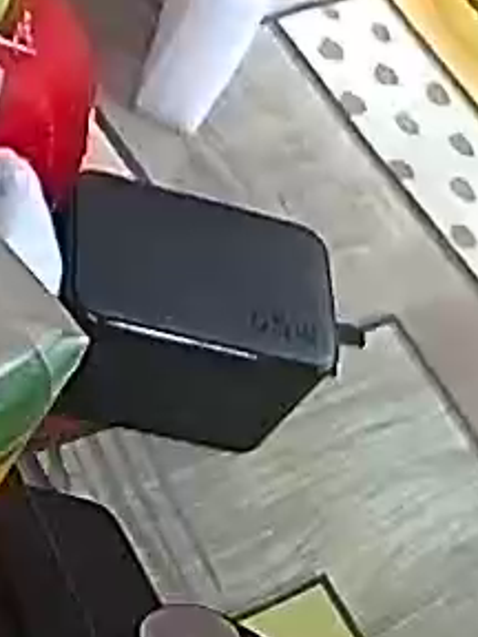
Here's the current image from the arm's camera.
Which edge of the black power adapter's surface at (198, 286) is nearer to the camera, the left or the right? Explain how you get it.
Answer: Normal (right, down, forward): (0.45, -0.53, -0.71)
Result: the left edge
